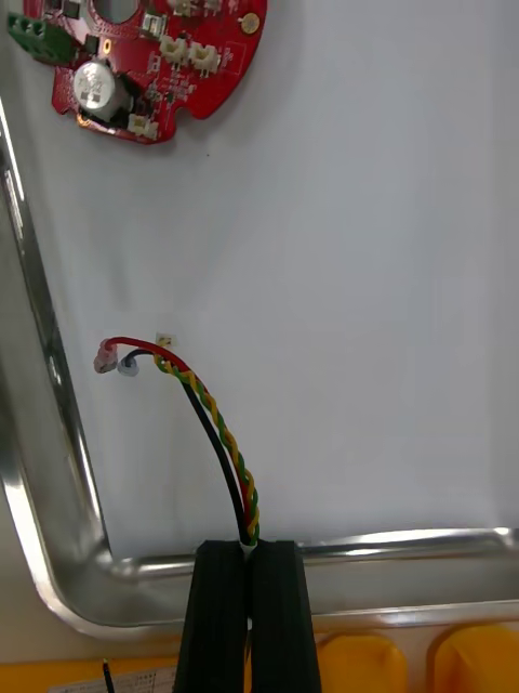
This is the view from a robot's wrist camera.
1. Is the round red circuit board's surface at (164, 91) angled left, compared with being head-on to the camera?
yes
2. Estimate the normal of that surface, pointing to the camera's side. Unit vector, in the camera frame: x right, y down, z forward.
[-0.17, 0.22, -0.96]
